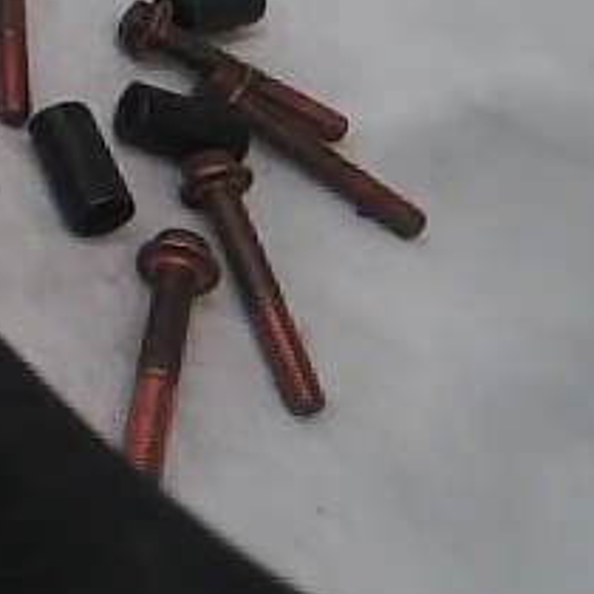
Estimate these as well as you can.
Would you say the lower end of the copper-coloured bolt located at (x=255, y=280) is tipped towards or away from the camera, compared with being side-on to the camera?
Towards
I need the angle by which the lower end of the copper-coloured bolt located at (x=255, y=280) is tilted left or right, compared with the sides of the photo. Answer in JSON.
{"direction": "right", "degrees": 22}
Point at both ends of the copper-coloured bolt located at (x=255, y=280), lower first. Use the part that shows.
(x=310, y=414) and (x=204, y=153)
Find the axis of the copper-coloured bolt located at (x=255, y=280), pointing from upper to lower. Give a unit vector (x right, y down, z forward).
(0.30, 0.84, -0.45)
